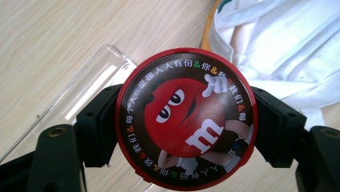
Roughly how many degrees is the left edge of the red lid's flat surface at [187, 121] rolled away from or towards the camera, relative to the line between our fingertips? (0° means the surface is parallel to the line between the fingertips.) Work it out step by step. Normal (right, down, forward): [-0.05, 0.07, -1.00]
Line between the fingertips: [1.00, 0.00, 0.00]
Result: 3 degrees away
